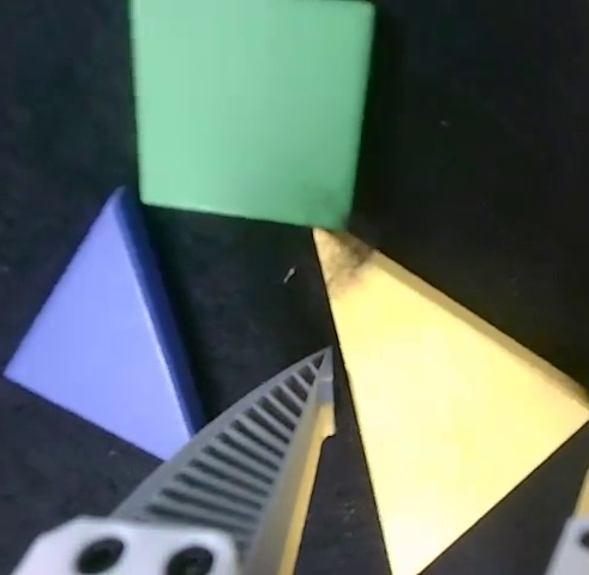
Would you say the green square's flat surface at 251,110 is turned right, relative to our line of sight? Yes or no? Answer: no
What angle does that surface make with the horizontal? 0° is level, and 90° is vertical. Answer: 2 degrees
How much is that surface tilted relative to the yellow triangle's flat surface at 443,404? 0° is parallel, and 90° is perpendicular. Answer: 5 degrees
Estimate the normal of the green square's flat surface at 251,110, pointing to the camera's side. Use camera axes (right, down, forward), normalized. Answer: x=-0.11, y=0.42, z=-0.90
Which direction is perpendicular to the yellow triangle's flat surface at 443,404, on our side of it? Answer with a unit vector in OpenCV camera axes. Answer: x=-0.18, y=0.40, z=-0.90
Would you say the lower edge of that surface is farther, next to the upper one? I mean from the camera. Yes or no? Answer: yes
